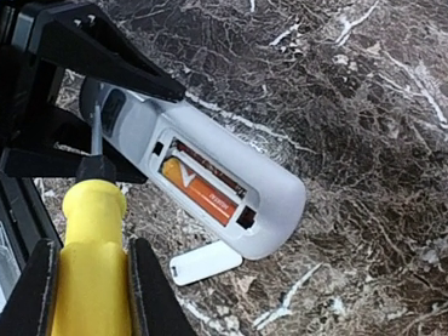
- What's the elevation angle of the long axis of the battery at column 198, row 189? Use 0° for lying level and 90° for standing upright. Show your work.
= Ends: right column 231, row 218; left column 164, row 161
Axis, left to right (right, down, forward): (0.75, 0.59, -0.31)
Up: (-0.26, -0.36, -0.89)
Result: 8 deg
